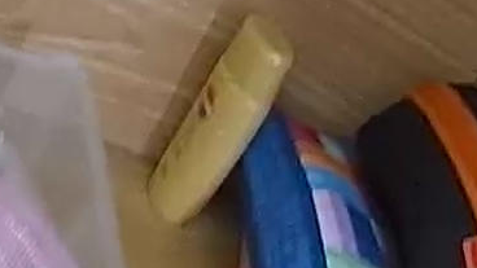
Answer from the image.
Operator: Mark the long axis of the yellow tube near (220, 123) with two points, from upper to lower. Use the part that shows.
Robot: (274, 24) and (162, 220)
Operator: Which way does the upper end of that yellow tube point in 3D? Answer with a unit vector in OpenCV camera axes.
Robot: x=0.49, y=-0.77, z=-0.41
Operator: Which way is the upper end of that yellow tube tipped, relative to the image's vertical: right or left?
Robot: Right.
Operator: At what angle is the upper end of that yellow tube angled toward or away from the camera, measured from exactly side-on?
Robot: 24 degrees toward.
